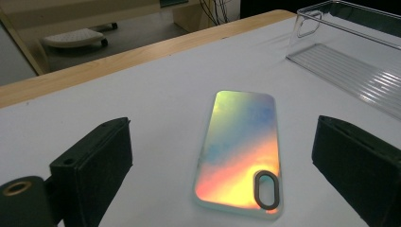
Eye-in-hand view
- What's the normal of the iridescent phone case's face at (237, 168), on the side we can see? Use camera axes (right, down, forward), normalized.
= (-0.04, -0.74, -0.67)
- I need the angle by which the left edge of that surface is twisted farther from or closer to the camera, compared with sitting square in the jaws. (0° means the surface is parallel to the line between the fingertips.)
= Farther from the camera by 3 deg.
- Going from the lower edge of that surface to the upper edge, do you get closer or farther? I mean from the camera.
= Farther.
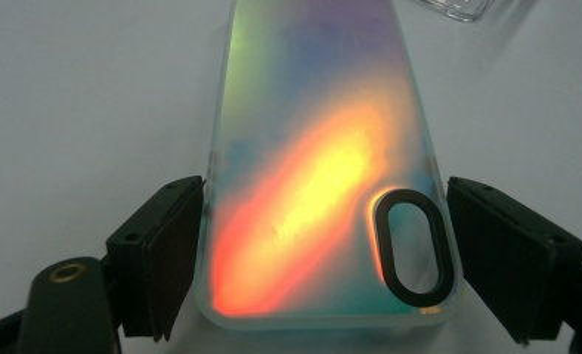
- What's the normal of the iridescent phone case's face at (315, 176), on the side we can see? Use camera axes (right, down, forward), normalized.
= (-0.02, -0.49, -0.87)
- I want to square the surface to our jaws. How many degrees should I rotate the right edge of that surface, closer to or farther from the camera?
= Turn it farther from the camera by 1 deg.
